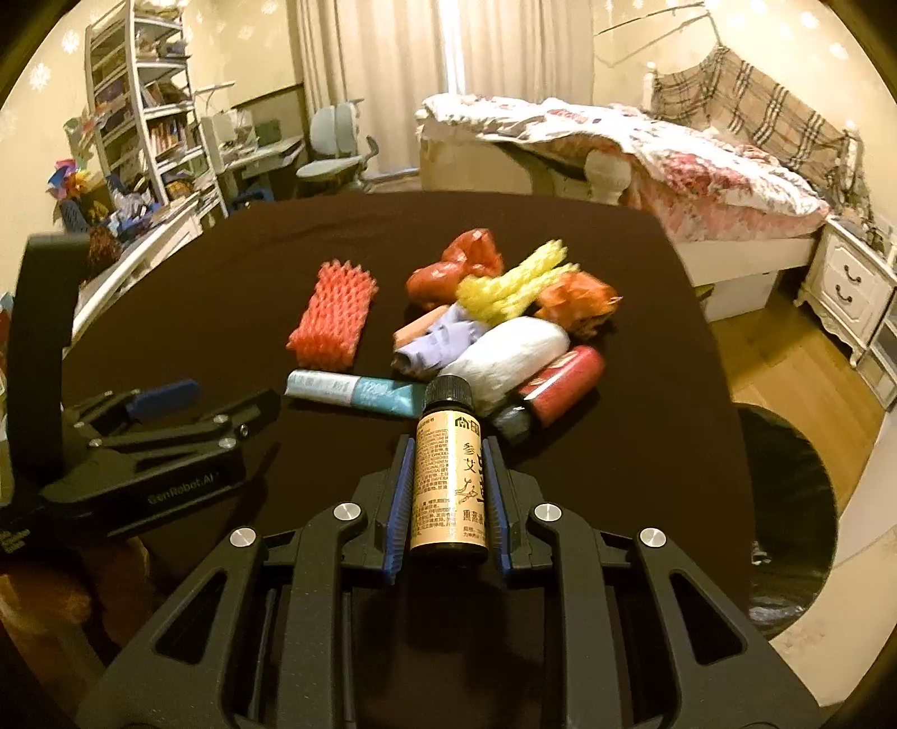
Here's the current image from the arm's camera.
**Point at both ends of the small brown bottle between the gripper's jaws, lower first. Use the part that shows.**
(448, 565) and (451, 375)

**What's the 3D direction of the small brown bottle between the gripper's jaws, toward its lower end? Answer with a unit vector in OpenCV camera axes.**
[-0.02, 0.69, -0.72]

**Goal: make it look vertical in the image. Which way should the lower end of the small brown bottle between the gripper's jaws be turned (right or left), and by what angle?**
turn it right by 1 degree

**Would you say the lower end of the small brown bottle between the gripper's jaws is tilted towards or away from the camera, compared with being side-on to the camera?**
towards

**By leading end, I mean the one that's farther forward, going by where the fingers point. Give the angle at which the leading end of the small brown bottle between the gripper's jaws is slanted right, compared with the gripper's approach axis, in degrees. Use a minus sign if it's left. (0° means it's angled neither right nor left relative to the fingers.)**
1

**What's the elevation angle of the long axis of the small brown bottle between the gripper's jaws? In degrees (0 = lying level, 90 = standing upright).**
2 degrees

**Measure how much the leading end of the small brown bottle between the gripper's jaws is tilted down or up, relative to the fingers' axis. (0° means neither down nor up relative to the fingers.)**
up by 29 degrees

